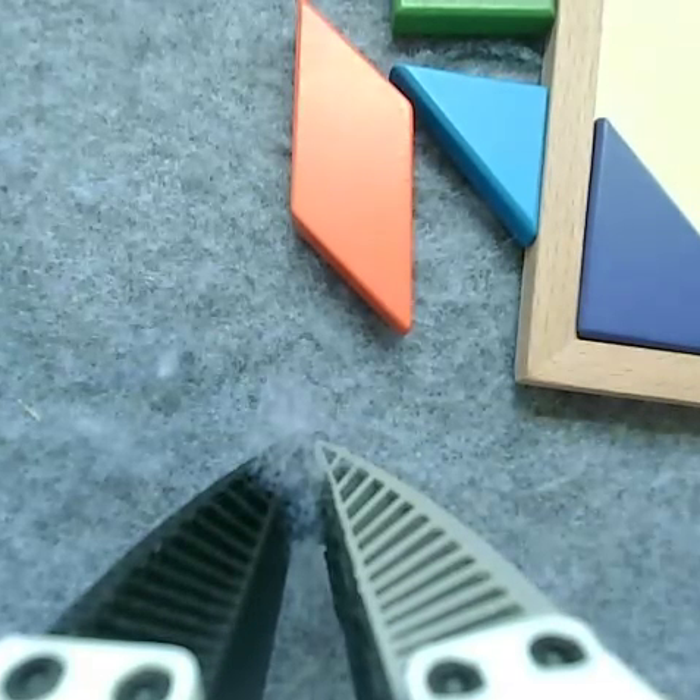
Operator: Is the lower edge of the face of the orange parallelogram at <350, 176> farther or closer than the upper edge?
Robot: Closer.
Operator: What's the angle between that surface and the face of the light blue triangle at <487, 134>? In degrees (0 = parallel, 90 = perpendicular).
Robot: 1 degree.
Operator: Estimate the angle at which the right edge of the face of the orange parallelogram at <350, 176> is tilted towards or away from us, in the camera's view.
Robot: 2 degrees away from us.
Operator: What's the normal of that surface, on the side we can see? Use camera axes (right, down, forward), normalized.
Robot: x=0.04, y=-0.15, z=-0.99
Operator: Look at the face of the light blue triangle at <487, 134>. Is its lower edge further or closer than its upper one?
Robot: Closer.
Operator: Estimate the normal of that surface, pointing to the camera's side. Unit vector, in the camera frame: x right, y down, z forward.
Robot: x=0.06, y=-0.16, z=-0.99
